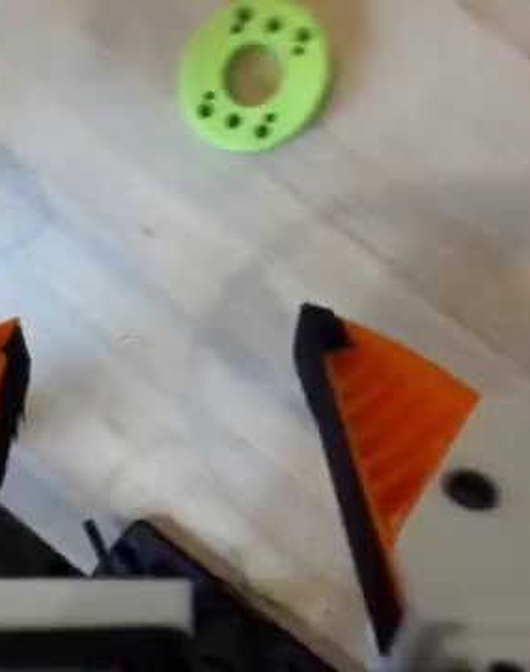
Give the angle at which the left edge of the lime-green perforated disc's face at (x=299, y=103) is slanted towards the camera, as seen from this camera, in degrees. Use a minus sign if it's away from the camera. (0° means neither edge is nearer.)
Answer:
-4
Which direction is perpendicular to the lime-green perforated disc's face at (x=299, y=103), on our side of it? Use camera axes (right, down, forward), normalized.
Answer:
x=-0.11, y=0.13, z=-0.99
